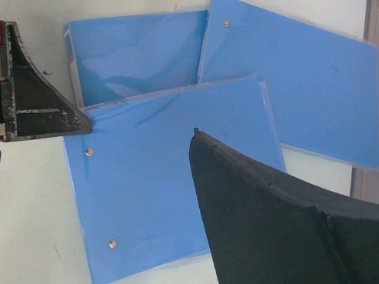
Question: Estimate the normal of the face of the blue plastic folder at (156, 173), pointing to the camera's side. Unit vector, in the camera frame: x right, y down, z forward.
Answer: (0.41, -0.05, -0.91)

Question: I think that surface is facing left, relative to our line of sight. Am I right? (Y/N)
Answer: N

